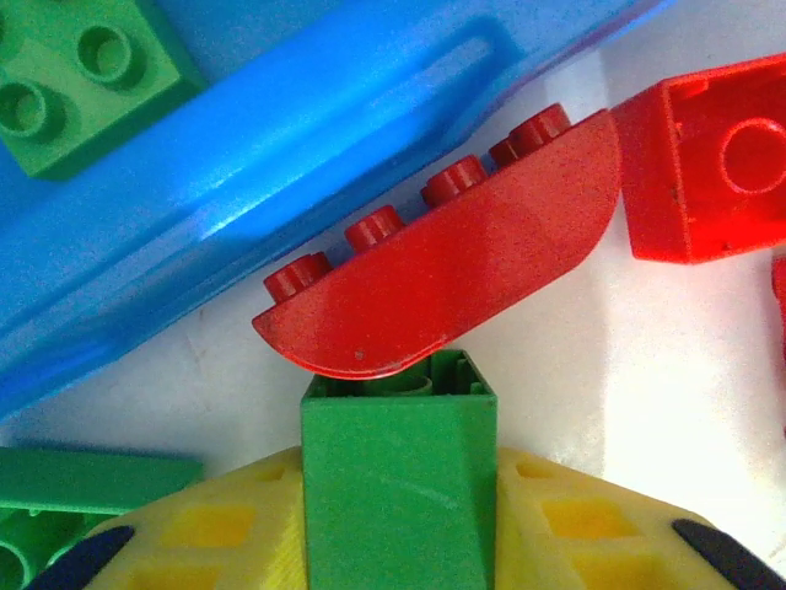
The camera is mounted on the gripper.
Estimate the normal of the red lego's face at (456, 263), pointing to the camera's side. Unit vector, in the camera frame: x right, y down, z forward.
x=0.02, y=0.13, z=-0.99
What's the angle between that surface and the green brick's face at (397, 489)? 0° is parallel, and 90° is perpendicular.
5°.
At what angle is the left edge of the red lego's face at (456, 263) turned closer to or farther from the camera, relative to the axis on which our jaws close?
2° closer to the camera.
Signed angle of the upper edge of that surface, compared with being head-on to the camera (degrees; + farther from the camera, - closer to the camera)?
-4
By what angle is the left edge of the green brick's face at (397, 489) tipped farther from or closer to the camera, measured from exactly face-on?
2° closer to the camera.
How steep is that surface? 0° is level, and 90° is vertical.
5°.
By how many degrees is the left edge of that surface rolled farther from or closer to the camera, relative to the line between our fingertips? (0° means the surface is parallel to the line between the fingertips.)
3° closer to the camera.
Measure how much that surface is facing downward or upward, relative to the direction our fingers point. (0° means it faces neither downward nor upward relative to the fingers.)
23° upward.
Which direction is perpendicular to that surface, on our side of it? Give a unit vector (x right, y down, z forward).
x=0.03, y=0.04, z=-1.00
